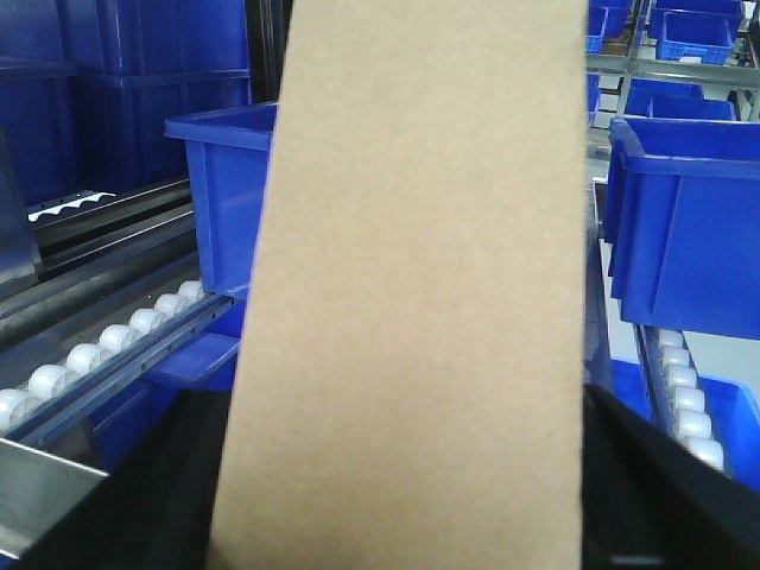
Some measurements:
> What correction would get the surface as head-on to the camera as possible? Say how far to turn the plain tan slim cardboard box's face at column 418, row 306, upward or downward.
turn it downward by 5°
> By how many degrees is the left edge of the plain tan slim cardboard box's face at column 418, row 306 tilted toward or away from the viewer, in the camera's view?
away from the viewer by 2°
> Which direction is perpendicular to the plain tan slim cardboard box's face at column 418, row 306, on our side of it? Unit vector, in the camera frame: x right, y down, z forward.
(-0.10, -0.13, -0.99)
